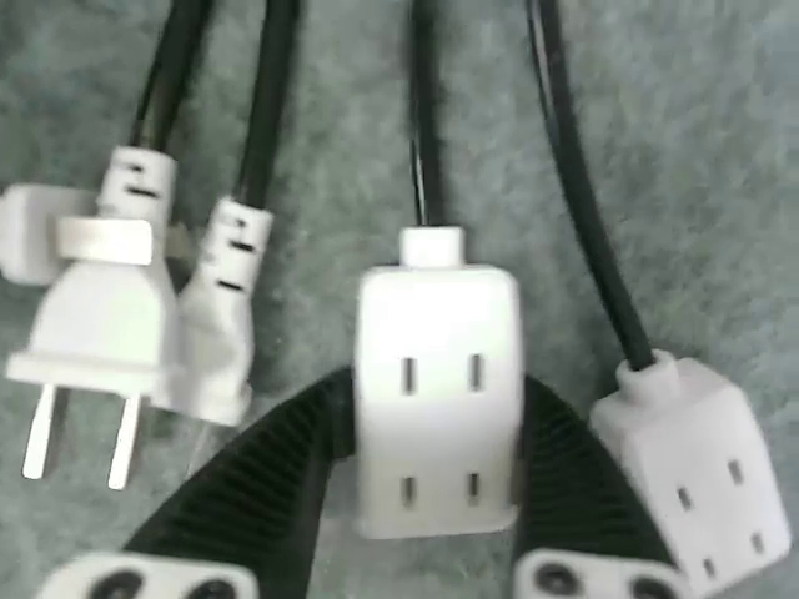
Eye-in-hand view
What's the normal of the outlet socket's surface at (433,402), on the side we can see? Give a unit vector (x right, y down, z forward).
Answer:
(0.06, 0.14, -0.99)
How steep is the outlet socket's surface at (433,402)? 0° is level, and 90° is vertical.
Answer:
10 deg
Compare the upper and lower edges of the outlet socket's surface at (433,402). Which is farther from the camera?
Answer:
Lower
